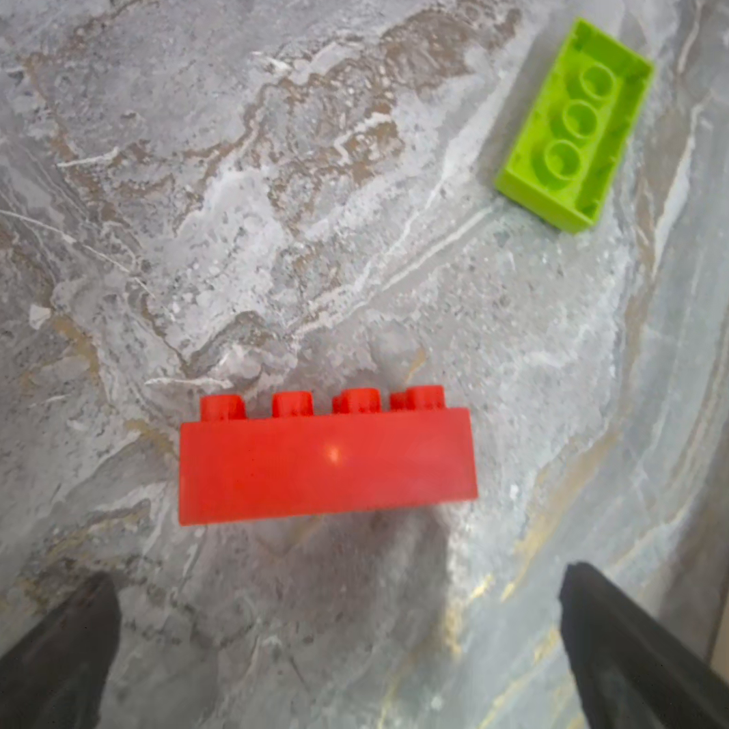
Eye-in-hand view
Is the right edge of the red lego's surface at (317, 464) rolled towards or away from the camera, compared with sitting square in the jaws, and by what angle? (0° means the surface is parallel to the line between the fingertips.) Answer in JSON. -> {"direction": "away", "degrees": 8}
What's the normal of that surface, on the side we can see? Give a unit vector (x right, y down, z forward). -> x=0.19, y=-0.12, z=-0.97
